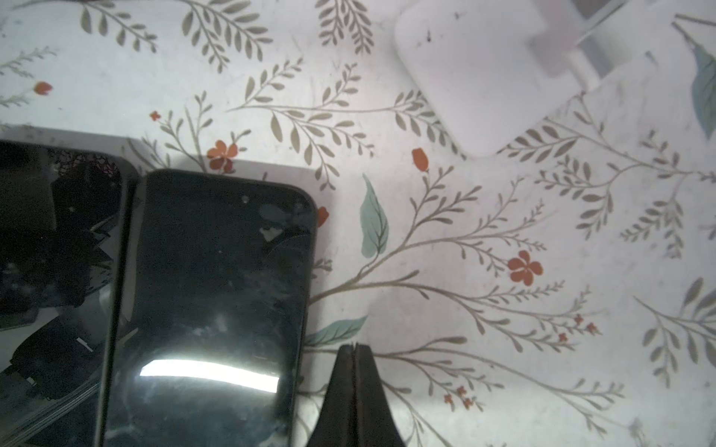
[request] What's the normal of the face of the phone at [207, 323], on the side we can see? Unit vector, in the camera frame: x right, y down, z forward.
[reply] x=0.03, y=0.02, z=-1.00
